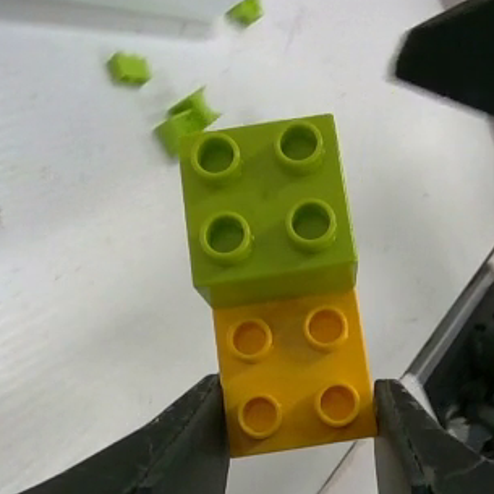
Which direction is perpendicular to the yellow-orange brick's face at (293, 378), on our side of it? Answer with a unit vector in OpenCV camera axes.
[-0.15, -0.28, -0.95]
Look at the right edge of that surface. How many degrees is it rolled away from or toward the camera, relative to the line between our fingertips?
0°
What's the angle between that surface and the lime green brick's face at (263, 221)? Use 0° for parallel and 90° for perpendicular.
2°
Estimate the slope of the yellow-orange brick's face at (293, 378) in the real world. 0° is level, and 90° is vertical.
53°
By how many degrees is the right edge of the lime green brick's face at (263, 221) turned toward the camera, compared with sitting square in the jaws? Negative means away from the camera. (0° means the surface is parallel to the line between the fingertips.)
-2
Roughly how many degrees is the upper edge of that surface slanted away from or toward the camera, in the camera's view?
17° away
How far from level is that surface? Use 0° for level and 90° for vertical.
52°
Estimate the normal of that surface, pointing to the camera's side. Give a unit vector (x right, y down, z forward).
[-0.11, -0.25, -0.96]
